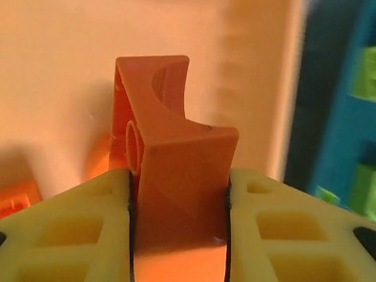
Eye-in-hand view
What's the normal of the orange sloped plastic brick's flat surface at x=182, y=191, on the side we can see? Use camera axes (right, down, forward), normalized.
x=0.29, y=0.50, z=-0.82
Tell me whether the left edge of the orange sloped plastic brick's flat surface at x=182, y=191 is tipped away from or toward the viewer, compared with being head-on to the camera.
Toward
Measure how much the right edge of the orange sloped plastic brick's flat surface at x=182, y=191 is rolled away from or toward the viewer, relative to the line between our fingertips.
15° away
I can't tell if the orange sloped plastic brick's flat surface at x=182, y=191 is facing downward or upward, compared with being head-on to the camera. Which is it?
Down
